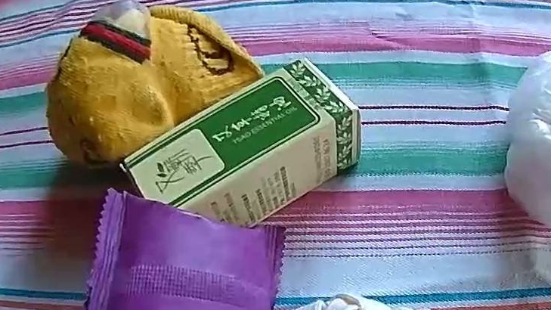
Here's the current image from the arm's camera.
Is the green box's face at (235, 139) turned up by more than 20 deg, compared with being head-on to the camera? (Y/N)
Y
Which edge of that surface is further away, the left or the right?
The left edge.
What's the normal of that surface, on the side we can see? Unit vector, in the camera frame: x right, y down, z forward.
(-0.12, -0.57, -0.81)
